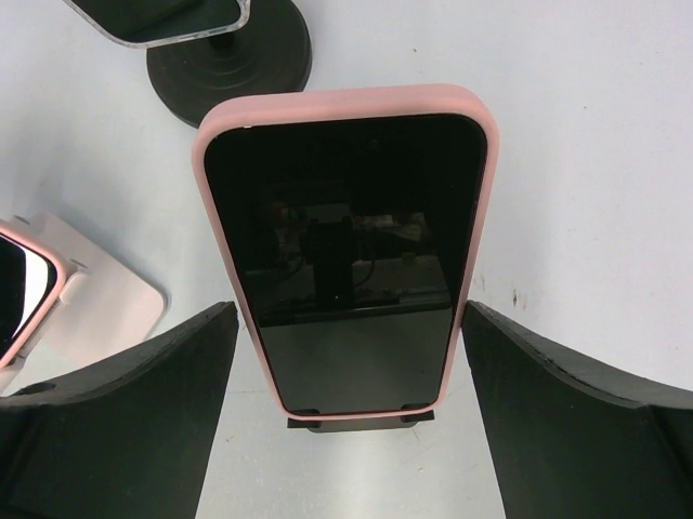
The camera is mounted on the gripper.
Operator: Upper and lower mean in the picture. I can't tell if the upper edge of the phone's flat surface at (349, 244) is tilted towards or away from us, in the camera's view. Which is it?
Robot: Towards.
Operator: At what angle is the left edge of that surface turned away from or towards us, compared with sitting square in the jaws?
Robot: 3 deg towards.
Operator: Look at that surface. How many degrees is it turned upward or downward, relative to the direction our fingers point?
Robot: 7 deg up.
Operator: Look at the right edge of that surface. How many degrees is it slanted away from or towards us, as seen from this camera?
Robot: 4 deg away.
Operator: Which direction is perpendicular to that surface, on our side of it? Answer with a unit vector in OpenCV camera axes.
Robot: [0.04, 0.68, -0.73]
